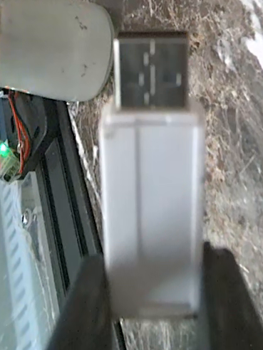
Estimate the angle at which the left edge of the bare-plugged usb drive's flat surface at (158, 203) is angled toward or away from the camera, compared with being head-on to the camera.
Away by 5 degrees.
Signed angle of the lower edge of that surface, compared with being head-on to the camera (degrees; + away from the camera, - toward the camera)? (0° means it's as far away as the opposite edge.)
36
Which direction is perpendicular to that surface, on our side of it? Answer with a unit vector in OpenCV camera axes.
[-0.12, 0.54, -0.83]
